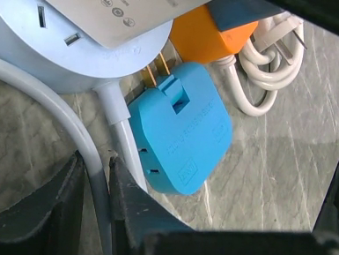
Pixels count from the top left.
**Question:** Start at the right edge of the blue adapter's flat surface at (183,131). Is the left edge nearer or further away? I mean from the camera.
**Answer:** Nearer

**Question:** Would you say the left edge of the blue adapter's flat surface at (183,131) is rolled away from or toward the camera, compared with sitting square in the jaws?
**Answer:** Toward the camera

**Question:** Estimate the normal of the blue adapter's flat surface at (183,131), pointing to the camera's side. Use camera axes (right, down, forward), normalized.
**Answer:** [0.72, -0.11, -0.69]

